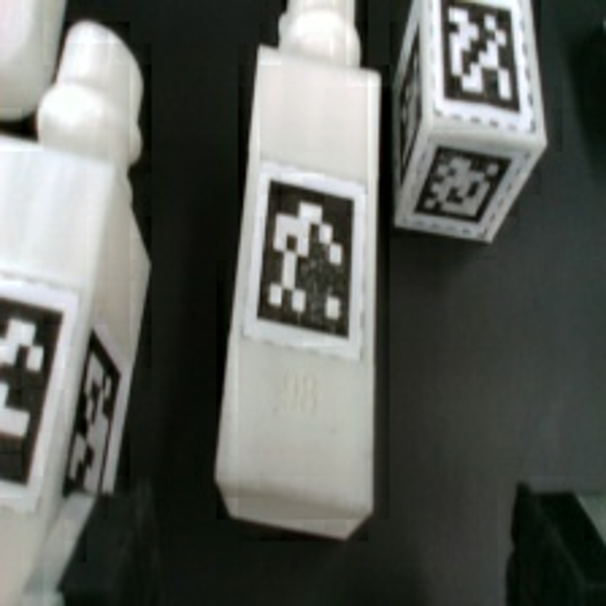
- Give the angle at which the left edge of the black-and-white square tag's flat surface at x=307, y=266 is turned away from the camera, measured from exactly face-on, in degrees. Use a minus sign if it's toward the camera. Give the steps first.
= Normal (right, down, forward): x=0.07, y=-0.42, z=-0.90
Result: -5
